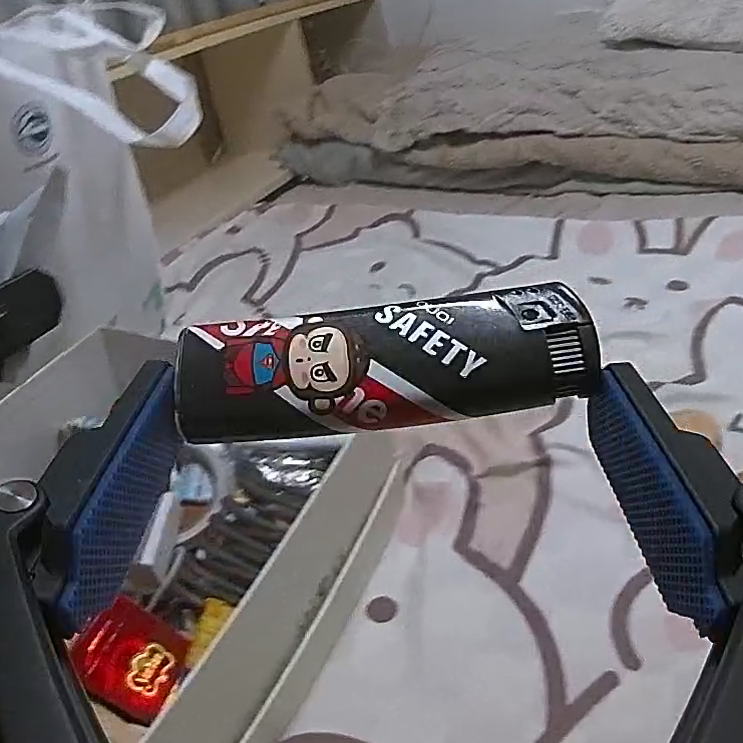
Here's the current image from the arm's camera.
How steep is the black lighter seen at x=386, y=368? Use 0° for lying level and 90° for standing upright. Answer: 5°.
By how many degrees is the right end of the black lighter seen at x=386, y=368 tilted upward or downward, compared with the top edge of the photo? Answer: Upward by 9°.
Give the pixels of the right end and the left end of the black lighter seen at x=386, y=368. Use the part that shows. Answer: x=596, y=328 and x=174, y=395
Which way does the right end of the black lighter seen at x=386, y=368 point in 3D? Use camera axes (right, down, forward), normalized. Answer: [0.99, -0.16, -0.01]
